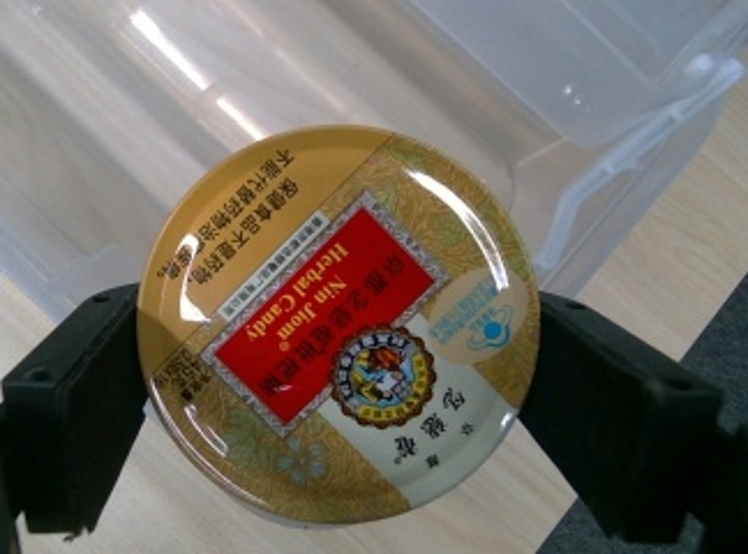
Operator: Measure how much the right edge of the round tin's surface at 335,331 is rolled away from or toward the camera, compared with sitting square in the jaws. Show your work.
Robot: Normal (right, down, forward): (0.16, 0.00, -0.99)
Line between the fingertips: (0.98, 0.01, 0.19)
Result: 2° toward the camera
